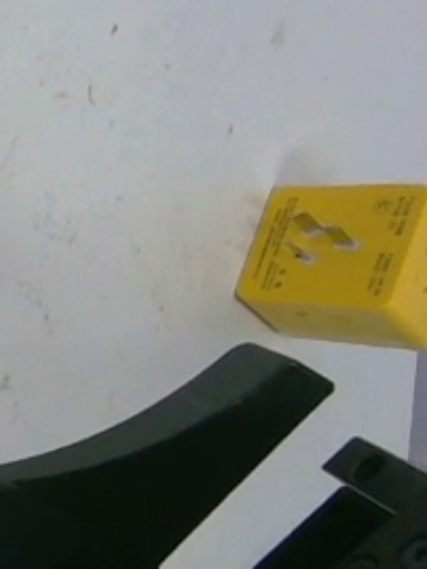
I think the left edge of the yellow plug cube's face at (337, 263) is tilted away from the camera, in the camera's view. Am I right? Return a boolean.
True

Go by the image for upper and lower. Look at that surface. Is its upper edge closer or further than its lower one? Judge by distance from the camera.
Further.

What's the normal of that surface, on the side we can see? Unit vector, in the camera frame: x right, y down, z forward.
(-0.33, -0.31, -0.89)

